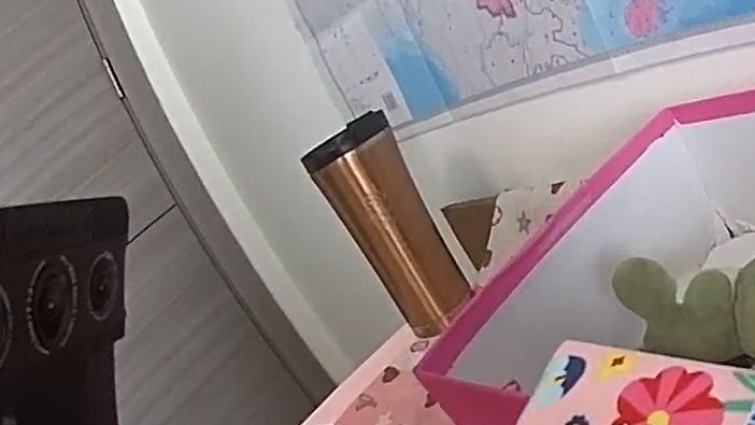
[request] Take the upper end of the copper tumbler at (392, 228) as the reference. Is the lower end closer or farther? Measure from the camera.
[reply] farther
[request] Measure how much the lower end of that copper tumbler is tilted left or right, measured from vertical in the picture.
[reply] 30° right
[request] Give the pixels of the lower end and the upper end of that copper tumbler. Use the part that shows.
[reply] (451, 326) and (337, 128)
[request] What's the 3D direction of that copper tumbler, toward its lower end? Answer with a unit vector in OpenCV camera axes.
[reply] x=0.51, y=0.84, z=0.20
